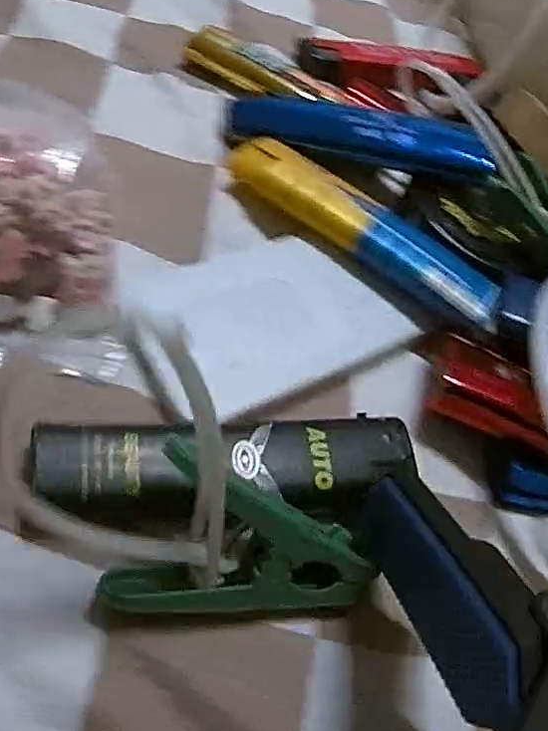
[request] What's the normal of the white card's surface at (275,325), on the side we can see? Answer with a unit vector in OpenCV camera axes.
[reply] x=0.26, y=-0.52, z=-0.82
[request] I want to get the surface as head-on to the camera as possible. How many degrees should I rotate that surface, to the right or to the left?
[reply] Turn it 18° left
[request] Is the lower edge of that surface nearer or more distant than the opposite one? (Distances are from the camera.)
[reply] Nearer
